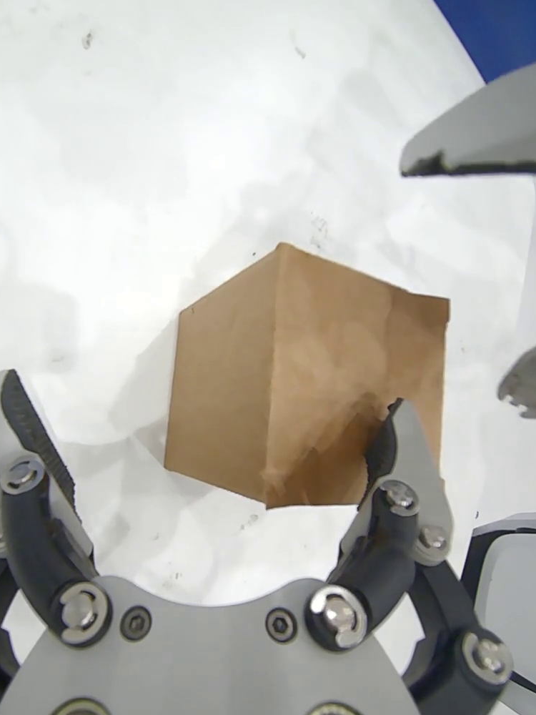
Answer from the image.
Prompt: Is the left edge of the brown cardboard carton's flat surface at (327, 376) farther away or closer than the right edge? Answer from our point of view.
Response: Closer.

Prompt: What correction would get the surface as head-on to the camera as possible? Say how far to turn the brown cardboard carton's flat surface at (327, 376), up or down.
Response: Turn it 7° down.

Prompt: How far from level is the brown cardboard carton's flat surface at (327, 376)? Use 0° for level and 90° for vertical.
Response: 3°.

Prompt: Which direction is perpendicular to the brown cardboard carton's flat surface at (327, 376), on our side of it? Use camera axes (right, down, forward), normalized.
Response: (0.57, -0.14, -0.81)

